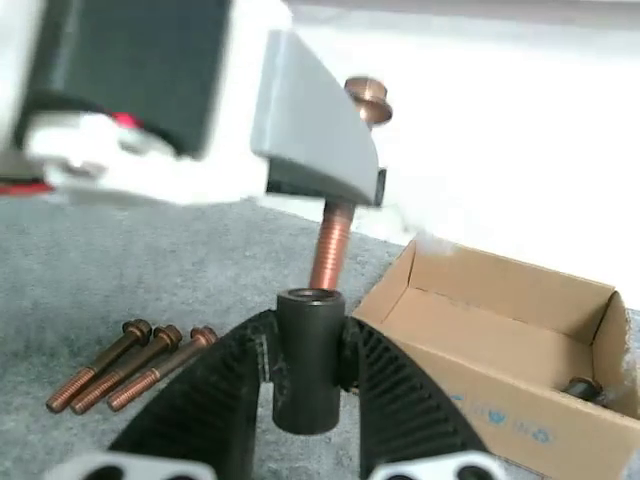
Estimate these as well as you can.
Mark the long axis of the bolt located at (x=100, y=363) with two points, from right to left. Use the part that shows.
(x=147, y=322) and (x=48, y=409)

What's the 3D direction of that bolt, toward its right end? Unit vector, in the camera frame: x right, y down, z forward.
(0.35, -0.43, 0.83)

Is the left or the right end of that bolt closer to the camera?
left

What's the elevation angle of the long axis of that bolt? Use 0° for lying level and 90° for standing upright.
4 degrees

